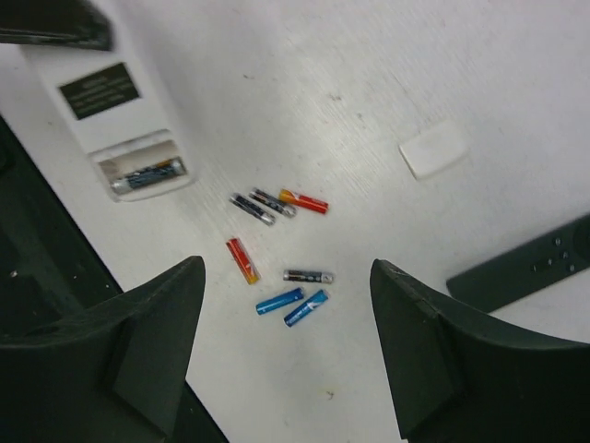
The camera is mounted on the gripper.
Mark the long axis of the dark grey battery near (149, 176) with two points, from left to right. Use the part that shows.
(112, 189) and (183, 164)

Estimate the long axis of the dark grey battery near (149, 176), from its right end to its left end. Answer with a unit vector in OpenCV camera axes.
[-0.94, 0.30, 0.14]

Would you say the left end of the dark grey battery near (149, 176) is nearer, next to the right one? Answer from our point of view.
No.

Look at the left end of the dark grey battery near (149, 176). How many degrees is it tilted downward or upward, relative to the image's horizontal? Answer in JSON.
{"direction": "down", "degrees": 20}

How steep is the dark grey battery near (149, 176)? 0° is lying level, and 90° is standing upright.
1°.

